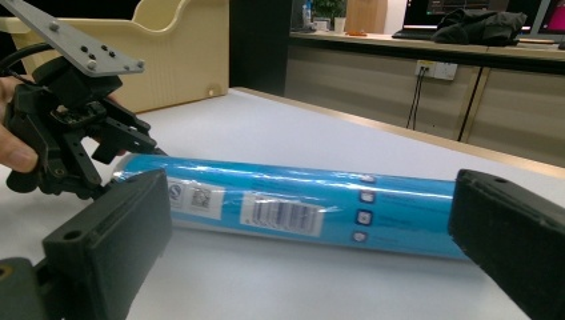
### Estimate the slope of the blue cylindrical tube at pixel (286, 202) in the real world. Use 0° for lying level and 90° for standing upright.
3°

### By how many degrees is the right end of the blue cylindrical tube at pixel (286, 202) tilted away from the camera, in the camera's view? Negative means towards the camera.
-7

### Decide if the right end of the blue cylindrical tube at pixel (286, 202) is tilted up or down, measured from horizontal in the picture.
down

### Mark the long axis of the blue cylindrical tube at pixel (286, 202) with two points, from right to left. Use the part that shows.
(465, 231) and (115, 173)

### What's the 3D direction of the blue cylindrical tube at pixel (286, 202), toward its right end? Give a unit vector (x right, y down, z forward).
(0.98, 0.14, -0.12)

